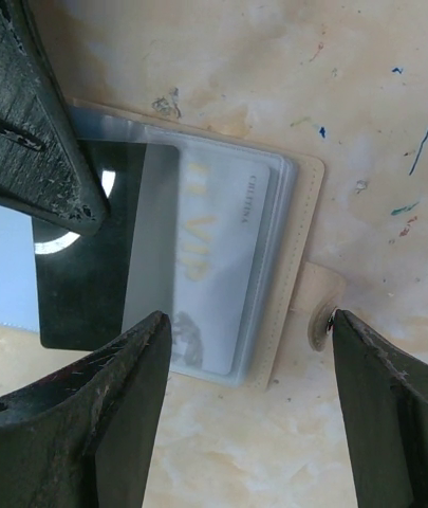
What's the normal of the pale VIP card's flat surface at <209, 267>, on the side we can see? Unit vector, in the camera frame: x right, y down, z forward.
[-0.22, 0.18, -0.96]
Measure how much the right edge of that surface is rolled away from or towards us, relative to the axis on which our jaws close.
Towards us by 7 deg
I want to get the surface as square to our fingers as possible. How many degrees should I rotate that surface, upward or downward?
Turn it downward by 39 deg
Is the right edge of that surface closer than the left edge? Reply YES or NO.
YES
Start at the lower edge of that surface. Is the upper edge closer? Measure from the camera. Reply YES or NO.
YES
